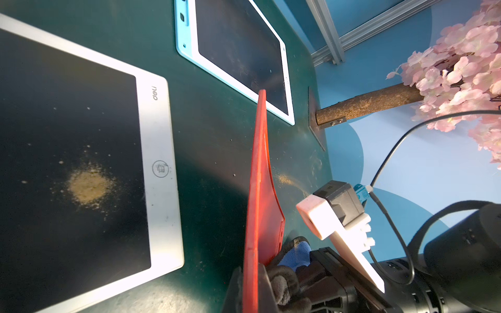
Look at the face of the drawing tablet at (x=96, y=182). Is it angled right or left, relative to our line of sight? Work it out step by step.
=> Normal (right, down, forward): x=0.79, y=-0.18, z=-0.59
Result: right
